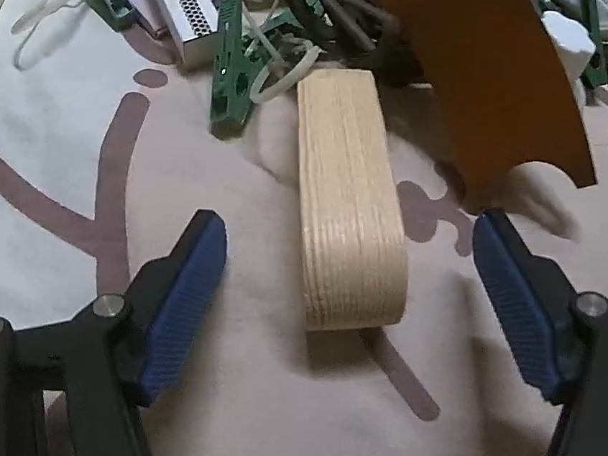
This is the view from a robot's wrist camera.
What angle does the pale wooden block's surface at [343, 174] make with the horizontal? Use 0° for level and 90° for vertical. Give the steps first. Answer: Normal (right, down, forward): (-0.07, -0.47, -0.88)
Up: (0.06, -0.39, -0.92)
Result: 9 degrees
